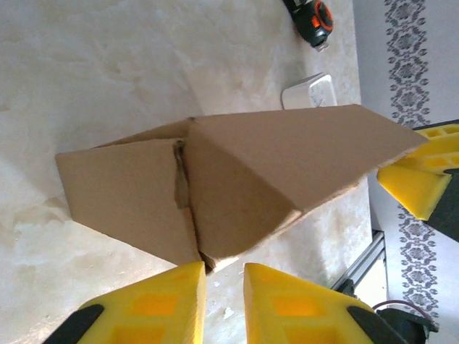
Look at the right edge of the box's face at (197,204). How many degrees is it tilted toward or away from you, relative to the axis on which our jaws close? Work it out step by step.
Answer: Normal (right, down, forward): (-0.64, 0.30, -0.71)
Line between the fingertips: (1.00, 0.01, 0.02)
Result: Toward by 41°.
